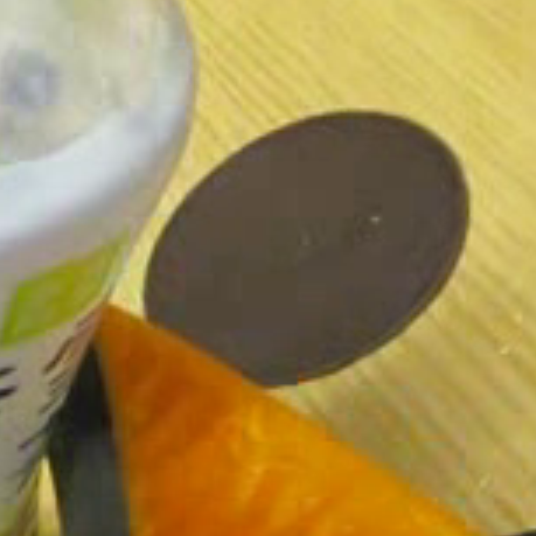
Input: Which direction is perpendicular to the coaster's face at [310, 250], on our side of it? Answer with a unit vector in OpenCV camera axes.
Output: x=-0.39, y=-0.40, z=-0.83
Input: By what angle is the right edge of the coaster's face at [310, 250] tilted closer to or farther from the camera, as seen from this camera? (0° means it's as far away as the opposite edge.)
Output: closer by 23 degrees
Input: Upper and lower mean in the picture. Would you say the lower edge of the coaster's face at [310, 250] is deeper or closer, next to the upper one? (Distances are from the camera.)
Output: closer
